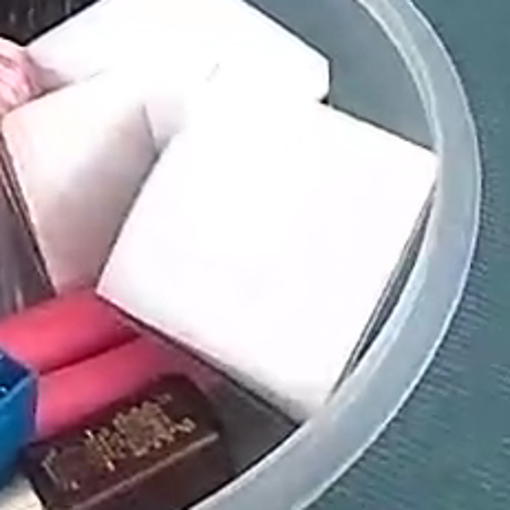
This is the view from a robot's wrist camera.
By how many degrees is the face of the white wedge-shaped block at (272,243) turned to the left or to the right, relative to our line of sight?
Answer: 1 degree to the left
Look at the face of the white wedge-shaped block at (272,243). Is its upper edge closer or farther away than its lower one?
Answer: farther away
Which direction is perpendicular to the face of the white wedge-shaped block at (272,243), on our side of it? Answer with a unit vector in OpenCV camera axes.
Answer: (-0.03, -0.27, -0.96)
